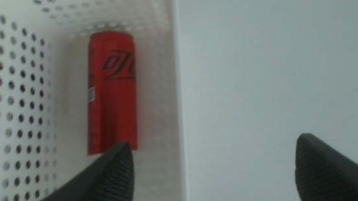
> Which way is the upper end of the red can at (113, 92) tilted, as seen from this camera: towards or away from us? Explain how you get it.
Ends: upper (112, 31); lower (113, 152)
Axis, lower to upper (right, down, forward): [-0.05, -0.99, 0.13]
Result: away from us
